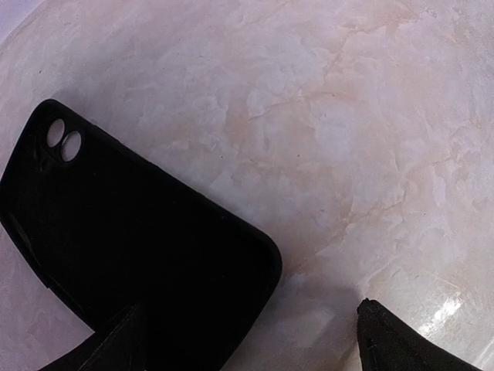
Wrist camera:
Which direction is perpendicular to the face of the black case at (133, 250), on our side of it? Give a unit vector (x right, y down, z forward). x=-0.09, y=-0.14, z=-0.99
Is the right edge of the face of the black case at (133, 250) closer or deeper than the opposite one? closer
